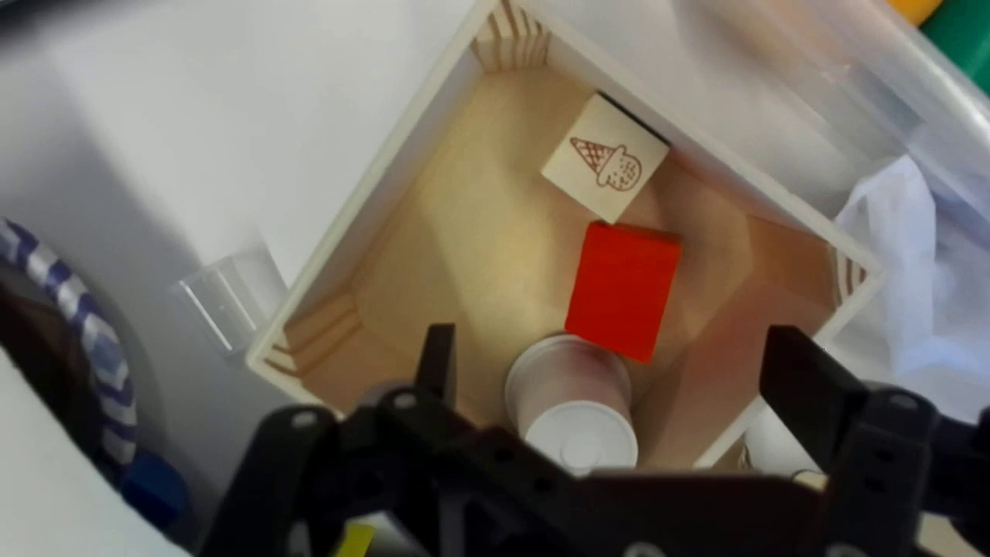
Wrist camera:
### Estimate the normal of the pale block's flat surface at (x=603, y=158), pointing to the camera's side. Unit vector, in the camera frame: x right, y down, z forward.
(-0.05, 0.30, -0.95)

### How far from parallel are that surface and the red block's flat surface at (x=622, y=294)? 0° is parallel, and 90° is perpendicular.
10°

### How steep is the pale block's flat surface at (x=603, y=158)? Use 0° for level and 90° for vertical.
6°

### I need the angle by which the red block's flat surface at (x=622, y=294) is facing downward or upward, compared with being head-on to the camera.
12° down

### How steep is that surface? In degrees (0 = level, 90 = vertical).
6°

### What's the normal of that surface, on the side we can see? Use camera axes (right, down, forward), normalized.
(-0.18, 0.19, -0.96)

